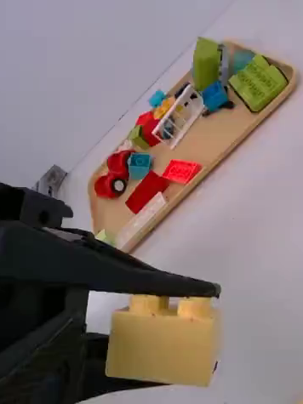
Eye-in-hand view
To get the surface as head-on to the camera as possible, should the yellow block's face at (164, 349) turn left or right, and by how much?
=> Turn it 15 deg right
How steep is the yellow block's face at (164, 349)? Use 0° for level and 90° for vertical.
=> 38 deg
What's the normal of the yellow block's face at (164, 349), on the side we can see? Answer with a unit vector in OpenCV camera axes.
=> x=-0.29, y=-0.21, z=-0.94
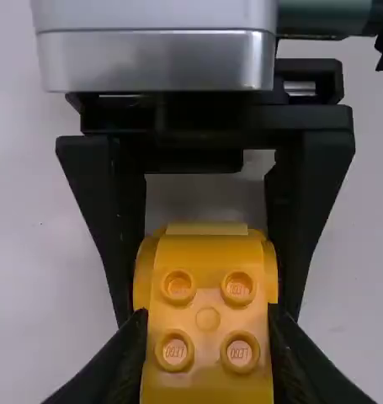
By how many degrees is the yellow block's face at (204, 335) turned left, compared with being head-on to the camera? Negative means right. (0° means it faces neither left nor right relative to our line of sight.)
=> 2
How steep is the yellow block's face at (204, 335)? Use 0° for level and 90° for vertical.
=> 3 deg
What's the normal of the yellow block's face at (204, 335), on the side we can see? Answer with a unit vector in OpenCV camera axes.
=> x=-0.06, y=-0.49, z=-0.87
